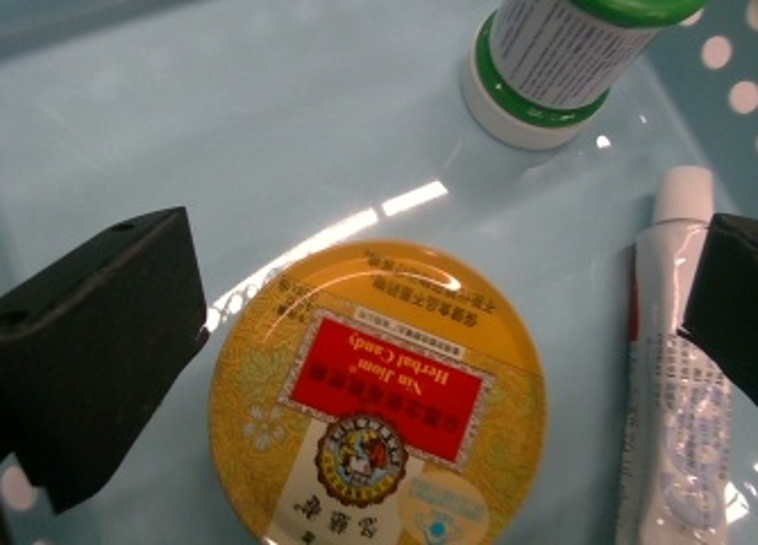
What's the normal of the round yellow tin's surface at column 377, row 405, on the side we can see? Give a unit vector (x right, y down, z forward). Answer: (0.05, -0.20, -0.98)
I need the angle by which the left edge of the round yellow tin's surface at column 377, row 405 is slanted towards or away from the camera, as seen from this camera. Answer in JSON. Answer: {"direction": "towards", "degrees": 3}
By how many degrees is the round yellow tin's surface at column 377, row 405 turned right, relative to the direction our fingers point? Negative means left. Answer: 7
